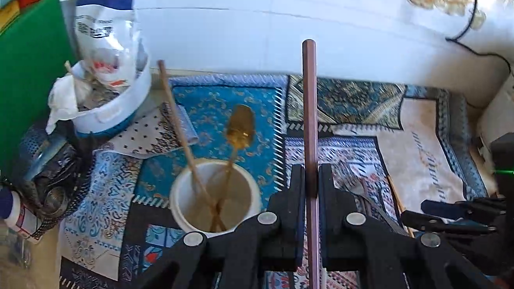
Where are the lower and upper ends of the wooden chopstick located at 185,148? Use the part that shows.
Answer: 223,231 and 159,60
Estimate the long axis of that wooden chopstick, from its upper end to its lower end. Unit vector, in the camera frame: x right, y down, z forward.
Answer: [0.28, 0.91, 0.30]
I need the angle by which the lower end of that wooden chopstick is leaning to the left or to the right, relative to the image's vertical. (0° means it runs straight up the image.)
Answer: right by 21°
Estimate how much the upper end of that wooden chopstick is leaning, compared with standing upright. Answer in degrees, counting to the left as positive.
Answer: 2
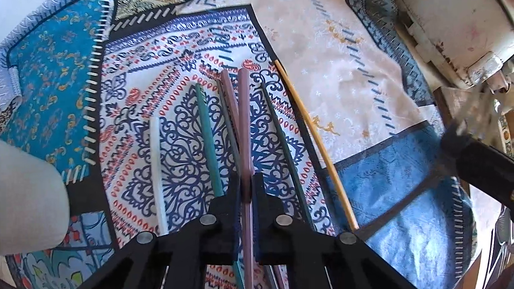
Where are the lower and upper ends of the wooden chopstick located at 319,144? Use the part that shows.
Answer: 356,230 and 275,60
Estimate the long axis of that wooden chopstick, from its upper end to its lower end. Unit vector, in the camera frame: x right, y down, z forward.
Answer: [0.41, 0.90, -0.14]
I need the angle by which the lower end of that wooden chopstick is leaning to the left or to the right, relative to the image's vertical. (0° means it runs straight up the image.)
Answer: right by 25°
